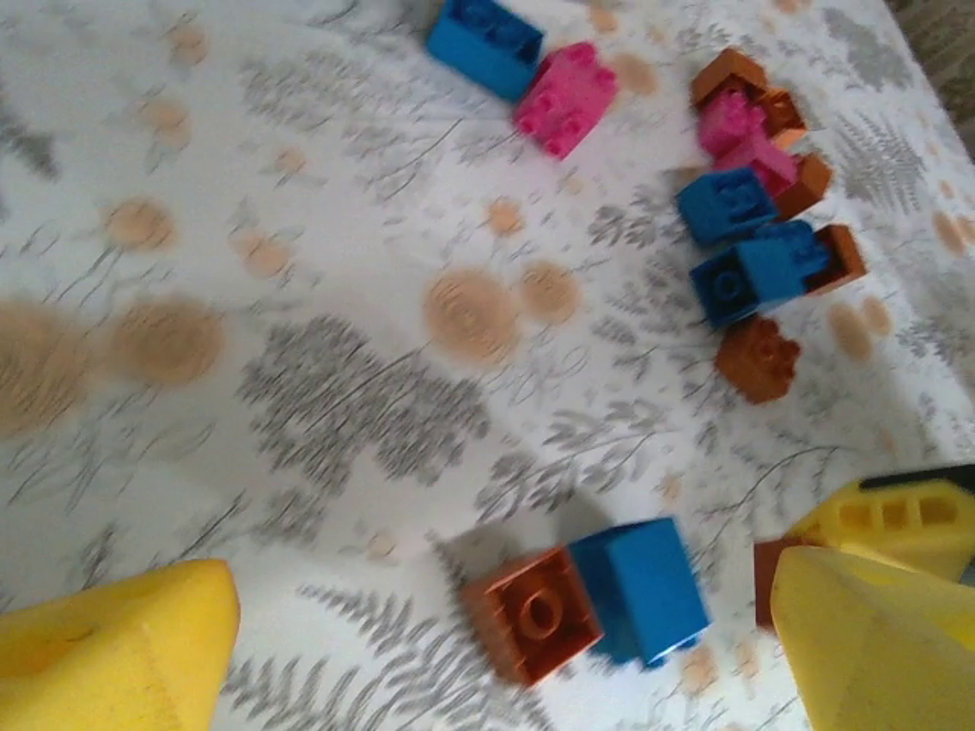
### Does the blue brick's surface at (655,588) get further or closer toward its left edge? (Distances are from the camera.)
Closer

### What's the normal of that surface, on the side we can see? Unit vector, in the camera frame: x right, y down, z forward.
(0.45, -0.32, -0.83)

